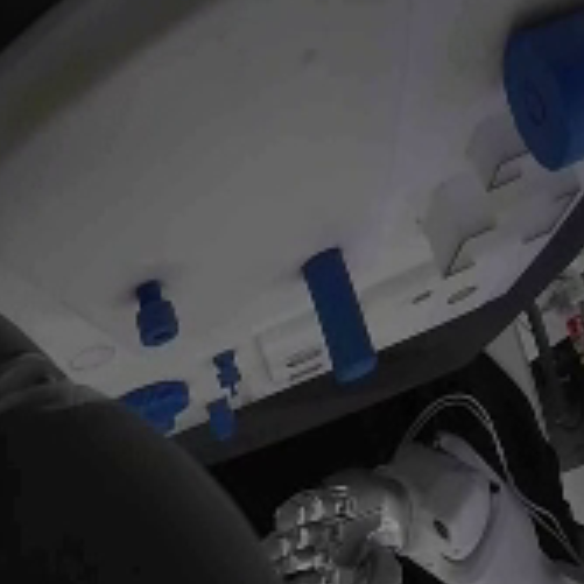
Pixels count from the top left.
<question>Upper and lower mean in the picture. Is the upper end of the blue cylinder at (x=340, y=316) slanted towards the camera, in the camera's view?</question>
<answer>no</answer>
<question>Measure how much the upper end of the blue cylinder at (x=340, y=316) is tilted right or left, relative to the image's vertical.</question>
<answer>19 degrees left</answer>
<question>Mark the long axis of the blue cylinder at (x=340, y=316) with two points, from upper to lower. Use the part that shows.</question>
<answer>(x=317, y=255) and (x=360, y=378)</answer>
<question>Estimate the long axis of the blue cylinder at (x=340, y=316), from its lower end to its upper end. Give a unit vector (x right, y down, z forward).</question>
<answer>[-0.40, -0.87, 0.28]</answer>
